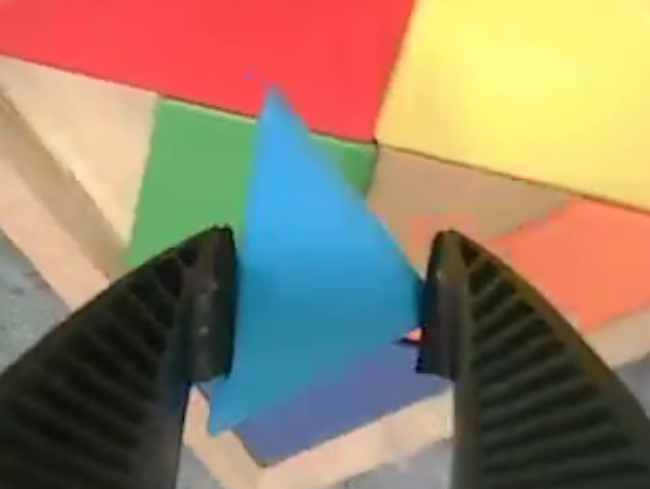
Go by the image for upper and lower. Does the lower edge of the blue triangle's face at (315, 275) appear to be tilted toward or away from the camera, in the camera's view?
away

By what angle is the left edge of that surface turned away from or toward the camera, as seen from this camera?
5 deg away

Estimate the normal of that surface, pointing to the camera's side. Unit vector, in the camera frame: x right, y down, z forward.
x=-0.07, y=0.17, z=-0.98

